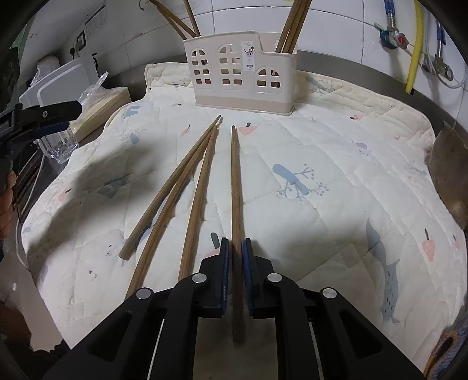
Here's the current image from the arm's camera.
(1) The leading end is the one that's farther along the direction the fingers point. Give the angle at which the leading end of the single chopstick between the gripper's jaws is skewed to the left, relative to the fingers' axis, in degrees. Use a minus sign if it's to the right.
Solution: 0
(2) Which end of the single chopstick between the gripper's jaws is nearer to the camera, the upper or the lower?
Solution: The lower end.
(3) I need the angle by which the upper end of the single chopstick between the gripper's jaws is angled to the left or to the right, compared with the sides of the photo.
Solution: 1 degree to the left.
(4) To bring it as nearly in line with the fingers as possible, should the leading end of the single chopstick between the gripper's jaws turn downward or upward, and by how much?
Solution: Turn it 34 degrees downward.
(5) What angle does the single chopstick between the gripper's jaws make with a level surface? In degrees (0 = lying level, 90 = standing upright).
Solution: 1 degree.
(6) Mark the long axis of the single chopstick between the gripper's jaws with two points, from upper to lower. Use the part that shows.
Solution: x=234, y=125 and x=238, y=343
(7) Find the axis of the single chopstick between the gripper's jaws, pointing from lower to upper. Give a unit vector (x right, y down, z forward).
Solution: x=0.00, y=-0.72, z=0.69
